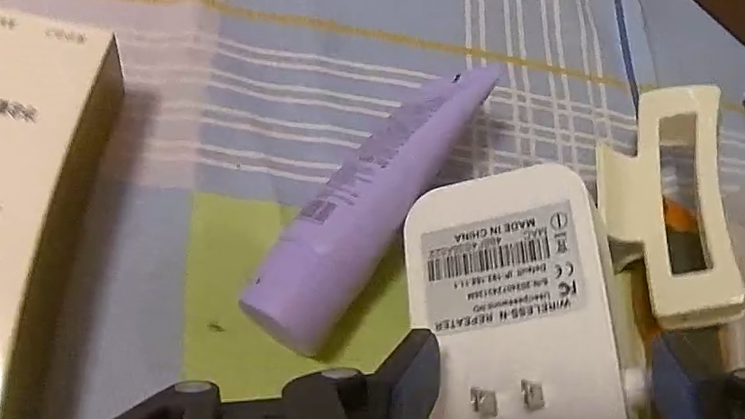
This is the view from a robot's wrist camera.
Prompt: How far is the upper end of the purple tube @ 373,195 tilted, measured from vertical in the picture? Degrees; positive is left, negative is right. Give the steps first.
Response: Ends: upper 482,58; lower 270,334
Result: -38

